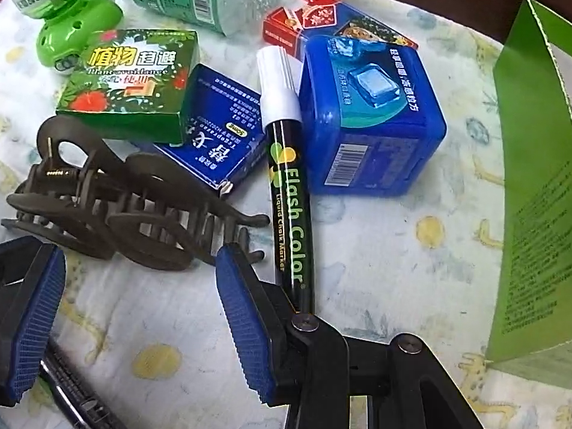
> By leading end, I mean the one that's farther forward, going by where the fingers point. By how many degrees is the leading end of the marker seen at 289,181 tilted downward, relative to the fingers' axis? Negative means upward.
-52
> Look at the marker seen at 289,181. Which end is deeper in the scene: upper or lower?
the upper end
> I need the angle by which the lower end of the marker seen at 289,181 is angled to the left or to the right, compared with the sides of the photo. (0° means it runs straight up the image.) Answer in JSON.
{"direction": "right", "degrees": 5}
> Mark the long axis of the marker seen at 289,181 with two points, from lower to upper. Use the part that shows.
293,318 and 271,45
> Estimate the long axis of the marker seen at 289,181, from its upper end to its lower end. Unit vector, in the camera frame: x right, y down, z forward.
(0.06, 0.97, -0.24)
